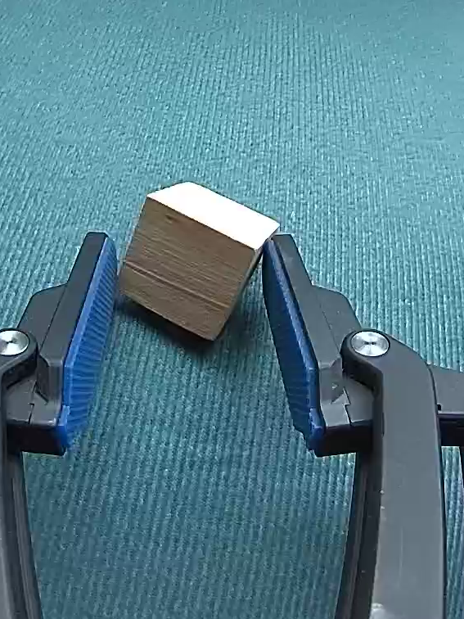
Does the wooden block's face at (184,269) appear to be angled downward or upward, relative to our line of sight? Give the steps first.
Normal (right, down, forward): [-0.30, 0.44, -0.85]
Result: down
